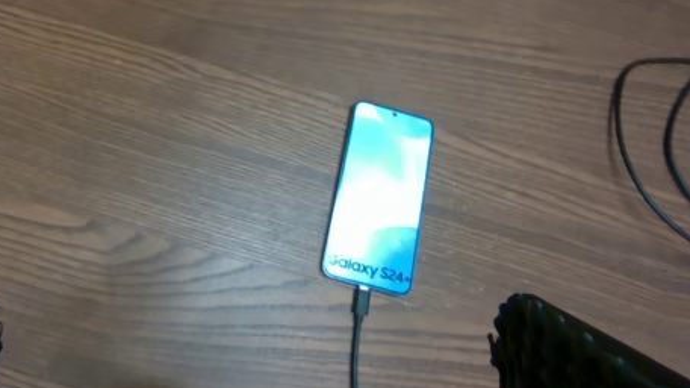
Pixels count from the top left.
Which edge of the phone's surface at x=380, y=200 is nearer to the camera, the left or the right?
the left edge
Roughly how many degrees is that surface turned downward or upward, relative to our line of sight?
11 degrees upward
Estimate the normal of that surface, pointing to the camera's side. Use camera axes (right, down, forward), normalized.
(0.27, -0.20, -0.94)
